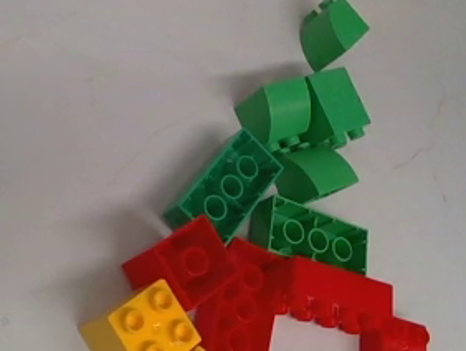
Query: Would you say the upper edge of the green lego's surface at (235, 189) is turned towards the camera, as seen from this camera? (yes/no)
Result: No
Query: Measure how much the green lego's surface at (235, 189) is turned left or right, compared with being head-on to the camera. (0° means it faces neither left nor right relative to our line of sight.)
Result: 32 degrees right
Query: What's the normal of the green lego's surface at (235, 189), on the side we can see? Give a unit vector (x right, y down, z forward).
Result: (0.51, -0.32, -0.80)
